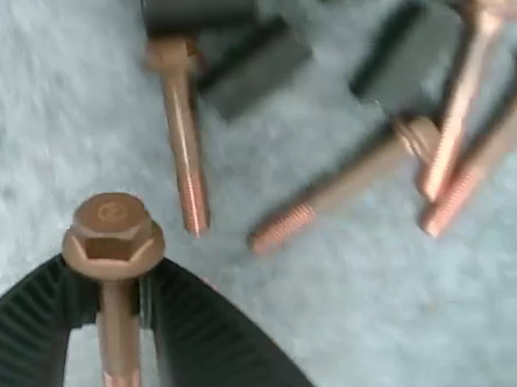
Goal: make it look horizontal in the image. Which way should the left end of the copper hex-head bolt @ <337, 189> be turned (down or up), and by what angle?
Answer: turn it 34 deg up
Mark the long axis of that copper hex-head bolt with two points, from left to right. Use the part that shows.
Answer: <251, 247> and <434, 124>
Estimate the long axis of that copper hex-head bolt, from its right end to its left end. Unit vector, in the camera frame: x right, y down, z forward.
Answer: (-0.79, 0.58, 0.17)
